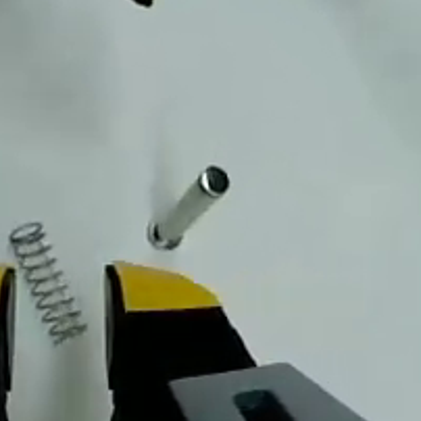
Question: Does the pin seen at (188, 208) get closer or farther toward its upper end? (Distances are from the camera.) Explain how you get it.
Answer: Ends: upper (224, 170); lower (151, 245)
Axis, lower to upper (right, down, forward): x=0.40, y=-0.38, z=-0.84
Result: Closer.

